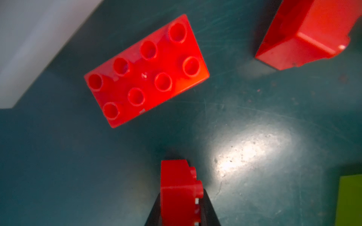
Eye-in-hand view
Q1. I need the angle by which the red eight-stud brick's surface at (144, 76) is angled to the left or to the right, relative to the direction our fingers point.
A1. 5 degrees left

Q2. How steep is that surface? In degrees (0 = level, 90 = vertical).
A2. 6 degrees

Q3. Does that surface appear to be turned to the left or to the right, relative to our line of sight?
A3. Left

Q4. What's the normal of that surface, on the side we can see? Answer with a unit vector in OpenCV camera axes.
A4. x=-0.07, y=0.06, z=-1.00

